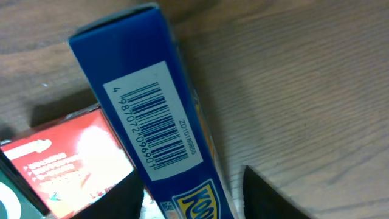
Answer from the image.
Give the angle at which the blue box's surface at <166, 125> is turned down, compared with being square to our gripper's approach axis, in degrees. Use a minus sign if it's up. -9
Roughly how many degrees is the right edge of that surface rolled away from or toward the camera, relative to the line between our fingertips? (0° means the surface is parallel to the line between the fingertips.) away from the camera by 8 degrees
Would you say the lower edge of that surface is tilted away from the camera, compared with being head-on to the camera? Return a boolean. true
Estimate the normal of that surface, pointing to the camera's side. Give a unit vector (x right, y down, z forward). (0.14, 0.28, -0.95)
